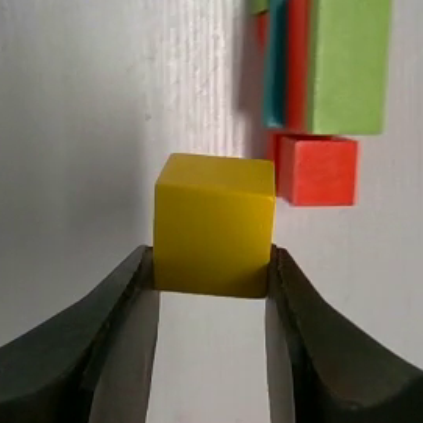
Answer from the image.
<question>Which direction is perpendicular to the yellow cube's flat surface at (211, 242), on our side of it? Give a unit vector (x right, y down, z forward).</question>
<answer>(-0.11, 0.36, -0.92)</answer>
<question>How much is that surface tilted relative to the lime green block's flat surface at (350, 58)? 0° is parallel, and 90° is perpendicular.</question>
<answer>17 deg</answer>
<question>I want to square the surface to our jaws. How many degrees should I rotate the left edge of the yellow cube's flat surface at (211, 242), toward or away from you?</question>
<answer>Turn it 4 deg toward me</answer>
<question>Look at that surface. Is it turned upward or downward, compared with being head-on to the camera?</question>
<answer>Downward</answer>
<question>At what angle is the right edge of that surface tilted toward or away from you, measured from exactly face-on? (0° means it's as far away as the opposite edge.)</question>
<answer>7 deg toward me</answer>
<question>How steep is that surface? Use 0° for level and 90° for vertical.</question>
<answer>18 deg</answer>
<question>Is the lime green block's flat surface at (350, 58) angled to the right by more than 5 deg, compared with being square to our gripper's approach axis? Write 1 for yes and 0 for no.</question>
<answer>1</answer>
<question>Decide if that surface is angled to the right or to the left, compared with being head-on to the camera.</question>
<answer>To the right</answer>
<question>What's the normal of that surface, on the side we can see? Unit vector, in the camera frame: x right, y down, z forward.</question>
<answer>(0.16, 0.22, -0.96)</answer>
